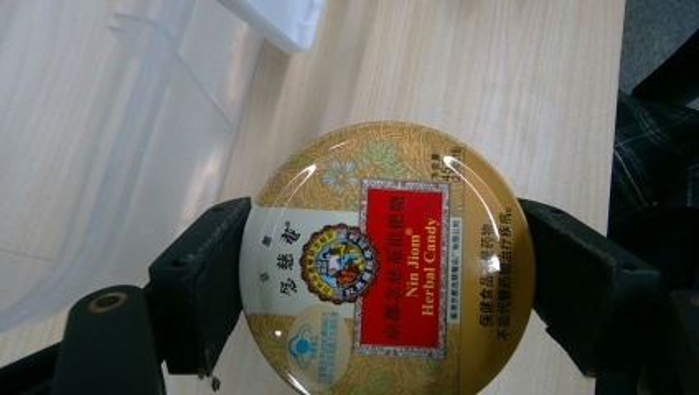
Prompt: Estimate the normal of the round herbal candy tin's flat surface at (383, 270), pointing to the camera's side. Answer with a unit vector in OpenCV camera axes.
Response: [-0.02, -0.09, -1.00]

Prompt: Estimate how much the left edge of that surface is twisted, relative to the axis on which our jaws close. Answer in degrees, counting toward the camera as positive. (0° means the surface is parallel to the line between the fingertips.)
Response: -1

